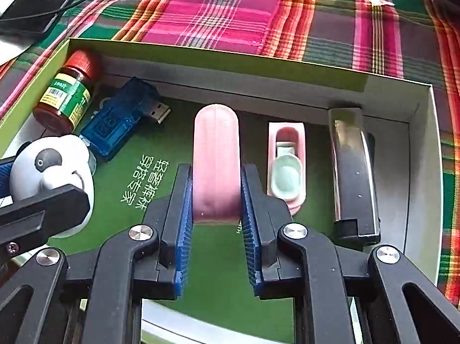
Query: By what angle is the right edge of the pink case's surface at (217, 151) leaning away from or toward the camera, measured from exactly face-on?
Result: 2 degrees toward
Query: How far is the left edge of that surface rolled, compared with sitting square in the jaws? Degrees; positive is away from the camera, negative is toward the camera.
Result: 3
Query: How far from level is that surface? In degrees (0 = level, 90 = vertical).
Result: 8 degrees
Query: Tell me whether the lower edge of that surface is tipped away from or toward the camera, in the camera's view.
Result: toward
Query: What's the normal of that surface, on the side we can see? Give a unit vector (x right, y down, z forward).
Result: x=0.00, y=-0.34, z=-0.94
